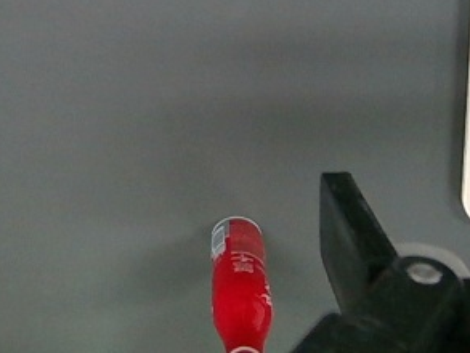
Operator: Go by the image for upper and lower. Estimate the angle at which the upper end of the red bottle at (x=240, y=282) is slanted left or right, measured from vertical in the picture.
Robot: 3 degrees left.
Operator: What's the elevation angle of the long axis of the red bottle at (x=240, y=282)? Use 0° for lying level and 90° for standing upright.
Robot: 85 degrees.
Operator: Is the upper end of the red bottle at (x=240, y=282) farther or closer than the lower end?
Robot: Farther.
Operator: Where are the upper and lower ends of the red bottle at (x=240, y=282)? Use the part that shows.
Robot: (x=237, y=217) and (x=243, y=352)
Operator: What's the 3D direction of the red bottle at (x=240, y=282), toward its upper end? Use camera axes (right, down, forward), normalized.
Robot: x=-0.02, y=-0.51, z=0.86
